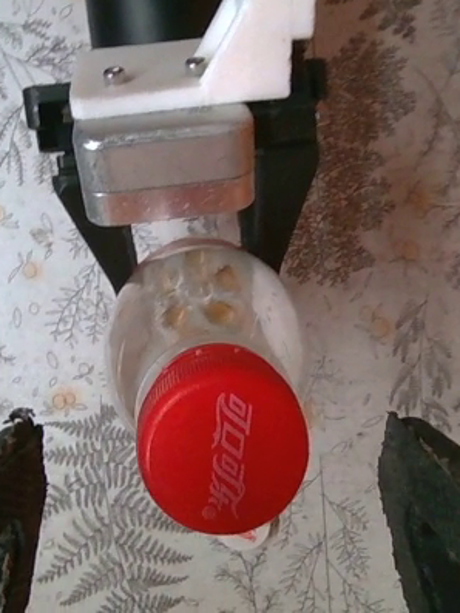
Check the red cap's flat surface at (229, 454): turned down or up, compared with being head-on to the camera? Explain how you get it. Normal (right, down, forward): [0.08, 0.16, -0.98]
Result: down
